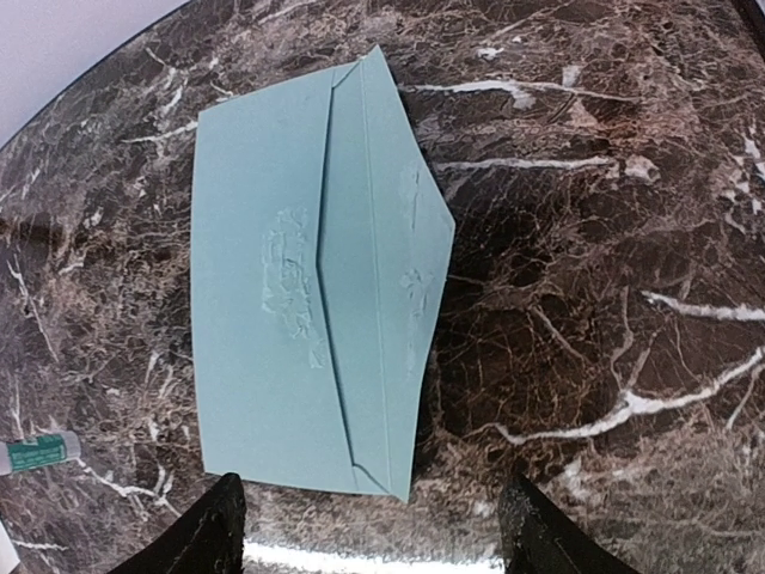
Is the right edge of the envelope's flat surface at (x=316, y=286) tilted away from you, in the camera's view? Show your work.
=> Normal (right, down, forward): (-0.29, -0.09, -0.95)
Result: no
